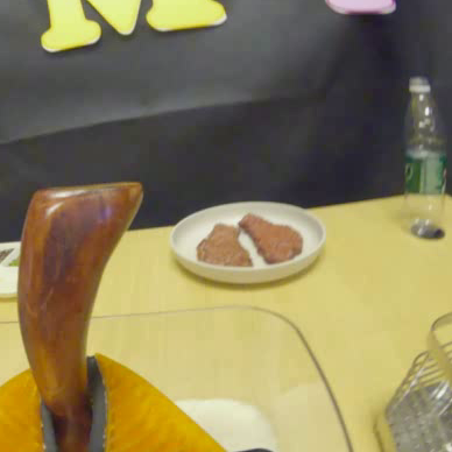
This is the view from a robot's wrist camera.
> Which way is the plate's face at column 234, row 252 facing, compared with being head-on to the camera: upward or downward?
Upward.
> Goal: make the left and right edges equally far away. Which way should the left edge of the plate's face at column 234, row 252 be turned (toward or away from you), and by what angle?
Turn it 6° toward me.
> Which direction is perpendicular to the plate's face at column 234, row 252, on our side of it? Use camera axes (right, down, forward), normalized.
[-0.08, -0.88, -0.48]
